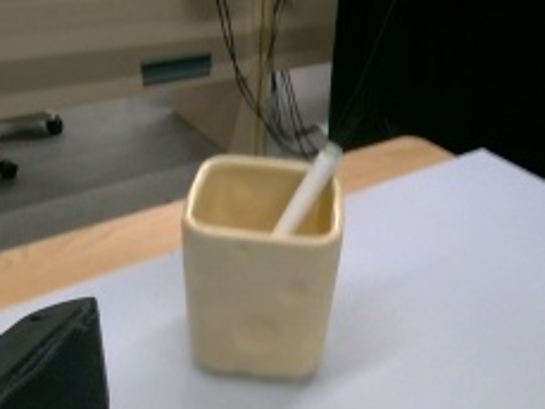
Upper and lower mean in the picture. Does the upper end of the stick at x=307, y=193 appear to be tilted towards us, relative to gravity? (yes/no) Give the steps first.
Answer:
Ends: upper x=337, y=145; lower x=278, y=239
Axis, lower to upper (right, down, forward): (0.53, -0.85, -0.09)
Up: (0.06, -0.85, -0.52)
Result: No.
